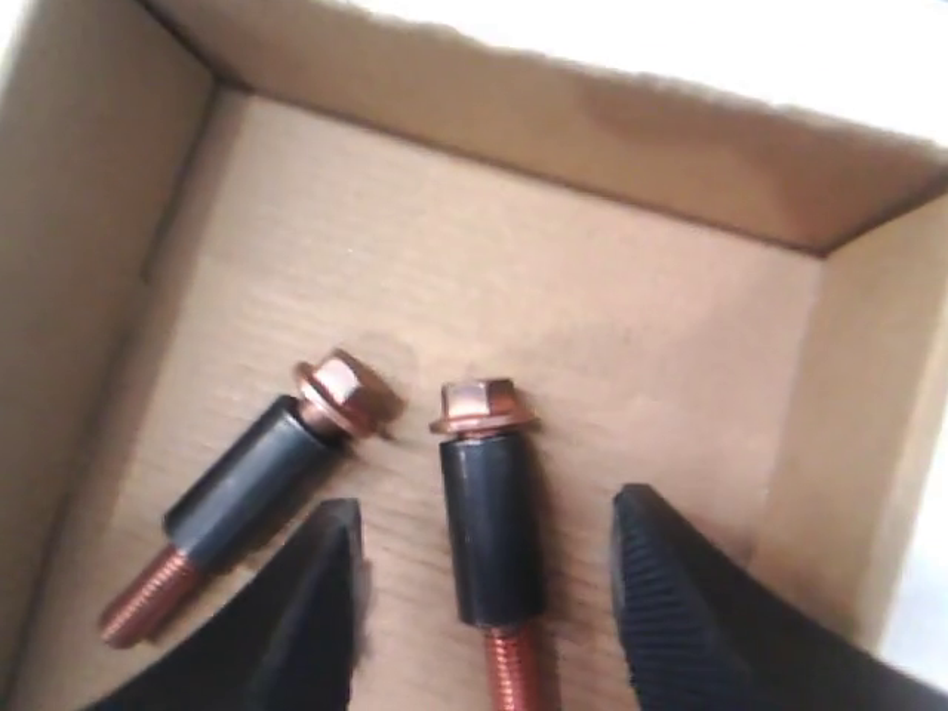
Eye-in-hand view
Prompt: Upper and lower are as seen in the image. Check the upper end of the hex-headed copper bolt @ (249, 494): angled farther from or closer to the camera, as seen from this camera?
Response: closer

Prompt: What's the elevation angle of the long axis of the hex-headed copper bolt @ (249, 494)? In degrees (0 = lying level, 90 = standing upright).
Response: 6 deg

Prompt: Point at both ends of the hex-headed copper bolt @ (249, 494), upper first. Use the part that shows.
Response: (368, 368) and (108, 644)

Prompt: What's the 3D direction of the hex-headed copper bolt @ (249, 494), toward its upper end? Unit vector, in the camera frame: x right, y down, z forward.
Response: [0.69, -0.72, -0.10]

